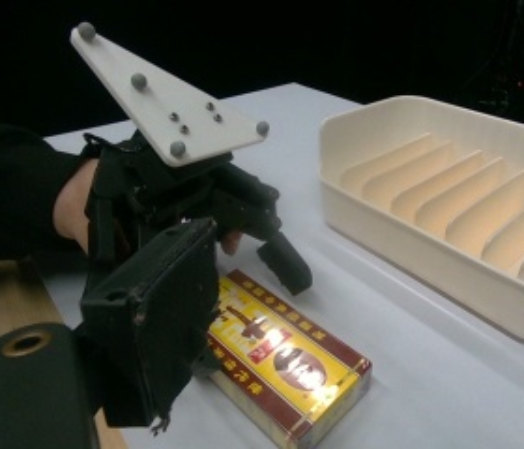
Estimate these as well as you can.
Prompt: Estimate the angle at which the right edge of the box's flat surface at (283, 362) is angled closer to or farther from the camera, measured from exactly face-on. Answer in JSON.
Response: {"direction": "closer", "degrees": 5}

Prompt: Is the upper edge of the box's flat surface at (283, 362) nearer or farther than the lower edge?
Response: Farther

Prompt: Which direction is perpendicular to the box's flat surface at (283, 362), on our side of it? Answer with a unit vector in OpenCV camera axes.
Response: [-0.08, -0.83, -0.55]

